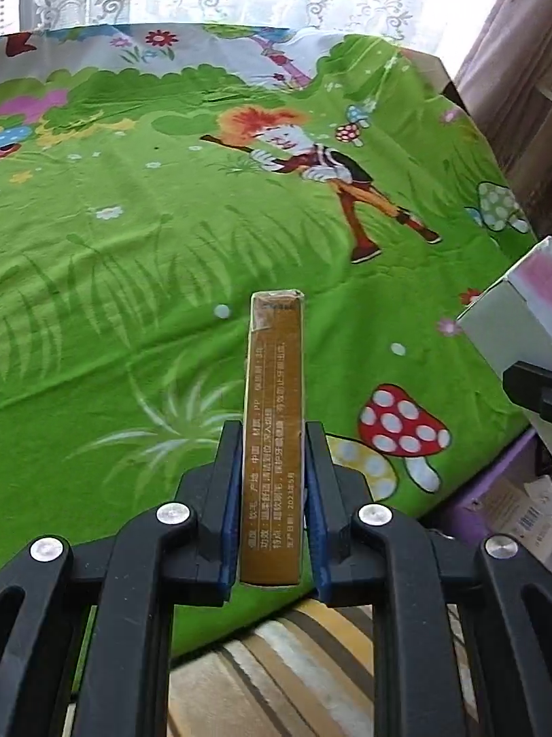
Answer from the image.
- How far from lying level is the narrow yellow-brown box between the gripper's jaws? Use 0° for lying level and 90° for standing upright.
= 11°.
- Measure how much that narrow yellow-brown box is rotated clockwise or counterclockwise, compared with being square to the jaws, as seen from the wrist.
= 3° CW.
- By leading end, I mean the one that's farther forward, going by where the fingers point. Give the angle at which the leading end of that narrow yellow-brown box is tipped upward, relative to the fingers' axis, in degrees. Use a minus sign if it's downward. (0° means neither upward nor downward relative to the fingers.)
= 49
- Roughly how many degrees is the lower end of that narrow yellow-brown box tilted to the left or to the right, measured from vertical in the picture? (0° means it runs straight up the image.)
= 2° left.
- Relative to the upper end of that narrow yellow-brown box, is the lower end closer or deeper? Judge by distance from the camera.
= Closer.
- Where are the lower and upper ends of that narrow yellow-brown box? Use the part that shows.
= (267, 586) and (279, 290)
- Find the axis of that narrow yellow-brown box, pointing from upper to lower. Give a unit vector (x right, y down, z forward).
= (-0.04, 0.94, -0.33)
